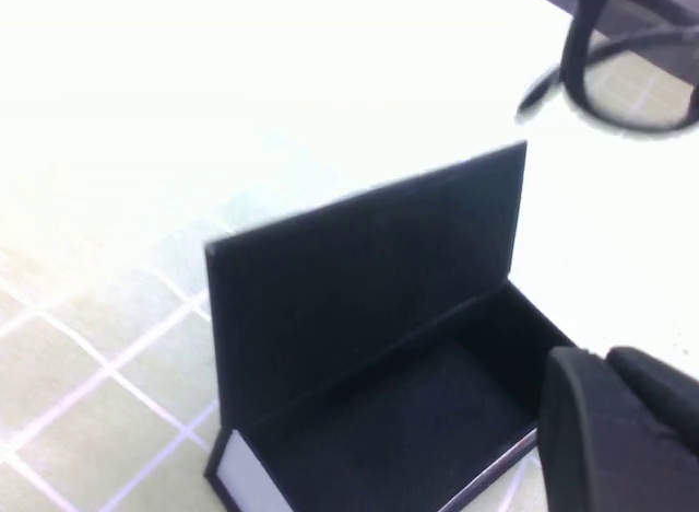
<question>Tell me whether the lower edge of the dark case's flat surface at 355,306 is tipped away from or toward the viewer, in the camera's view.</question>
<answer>Away</answer>
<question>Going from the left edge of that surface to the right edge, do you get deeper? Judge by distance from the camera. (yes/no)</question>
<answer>Yes</answer>
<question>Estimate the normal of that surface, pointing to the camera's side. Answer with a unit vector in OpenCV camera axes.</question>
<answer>x=0.67, y=0.41, z=-0.61</answer>
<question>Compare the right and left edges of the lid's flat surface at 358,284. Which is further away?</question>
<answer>Right</answer>
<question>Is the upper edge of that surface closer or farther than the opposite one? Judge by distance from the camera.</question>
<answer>Closer</answer>
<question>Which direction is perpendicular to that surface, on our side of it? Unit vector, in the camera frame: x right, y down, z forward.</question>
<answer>x=0.67, y=0.41, z=-0.62</answer>
